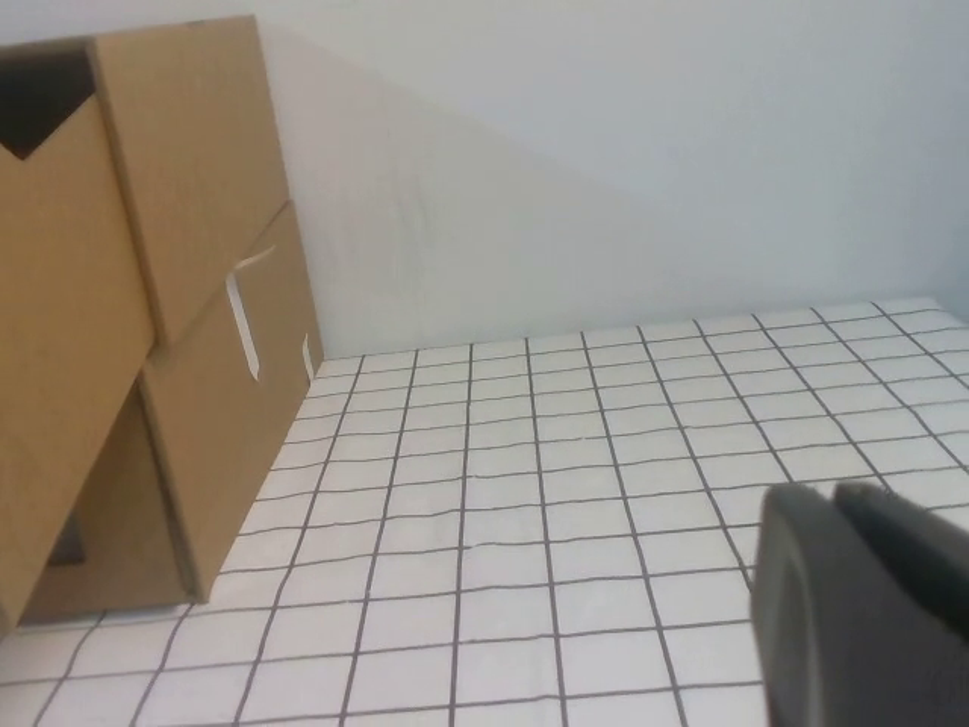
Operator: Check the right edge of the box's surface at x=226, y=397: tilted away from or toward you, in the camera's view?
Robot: away
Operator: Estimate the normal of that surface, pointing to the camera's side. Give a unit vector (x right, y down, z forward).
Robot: x=1.00, y=-0.05, z=-0.05
